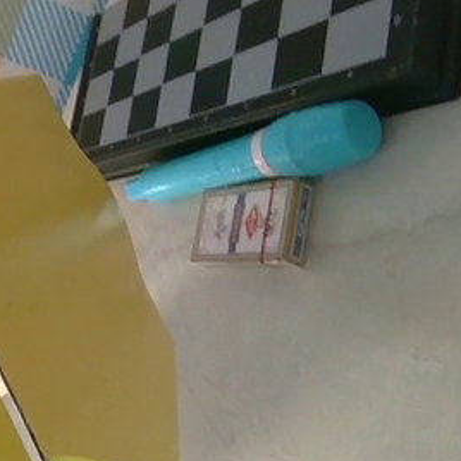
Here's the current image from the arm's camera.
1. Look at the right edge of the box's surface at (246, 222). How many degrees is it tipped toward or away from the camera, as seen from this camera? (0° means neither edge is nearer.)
45 deg toward the camera.
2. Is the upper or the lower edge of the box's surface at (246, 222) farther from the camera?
The upper edge.
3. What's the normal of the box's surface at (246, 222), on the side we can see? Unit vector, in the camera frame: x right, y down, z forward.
x=-0.69, y=-0.27, z=-0.67
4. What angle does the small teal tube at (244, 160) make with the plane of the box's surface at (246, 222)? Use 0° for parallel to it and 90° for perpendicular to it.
3 deg.
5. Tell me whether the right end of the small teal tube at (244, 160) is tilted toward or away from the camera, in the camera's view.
Toward the camera.
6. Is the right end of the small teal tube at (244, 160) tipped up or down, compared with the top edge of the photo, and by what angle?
15 deg up.
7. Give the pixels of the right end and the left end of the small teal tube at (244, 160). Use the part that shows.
(380, 123) and (127, 193)
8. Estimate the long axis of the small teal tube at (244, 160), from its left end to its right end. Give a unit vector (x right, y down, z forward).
x=0.67, y=-0.11, z=-0.73
